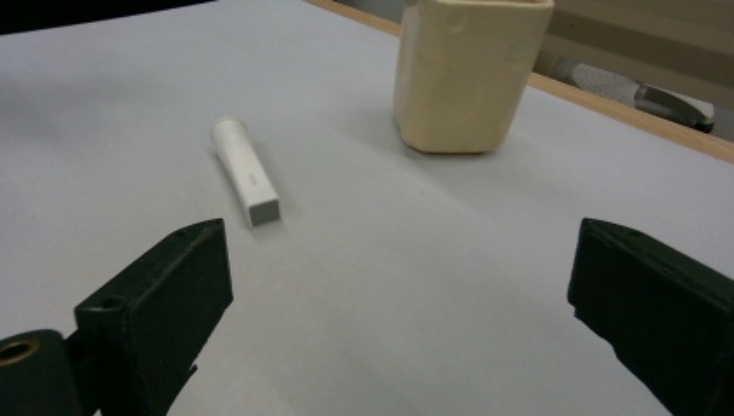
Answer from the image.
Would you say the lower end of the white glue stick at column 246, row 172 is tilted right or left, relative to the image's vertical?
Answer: Right
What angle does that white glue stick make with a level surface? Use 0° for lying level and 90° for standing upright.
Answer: 5 degrees
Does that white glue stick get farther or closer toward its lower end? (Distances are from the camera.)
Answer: Closer
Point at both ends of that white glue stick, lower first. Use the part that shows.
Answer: column 269, row 222 and column 221, row 119
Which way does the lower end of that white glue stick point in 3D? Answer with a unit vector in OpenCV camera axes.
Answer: [0.48, 0.68, -0.55]
